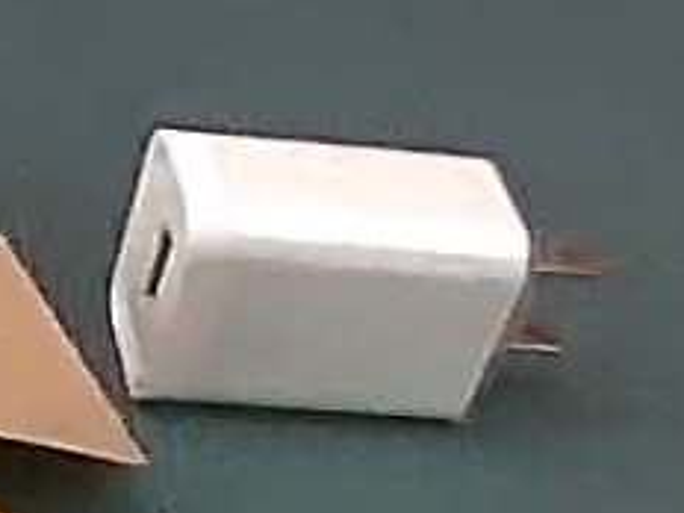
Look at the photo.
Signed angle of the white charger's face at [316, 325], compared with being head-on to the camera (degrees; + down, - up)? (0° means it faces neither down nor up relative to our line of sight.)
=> 41
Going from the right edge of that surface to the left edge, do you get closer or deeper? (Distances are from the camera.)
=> closer
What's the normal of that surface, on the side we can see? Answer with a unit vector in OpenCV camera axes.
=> (0.23, 0.61, -0.76)
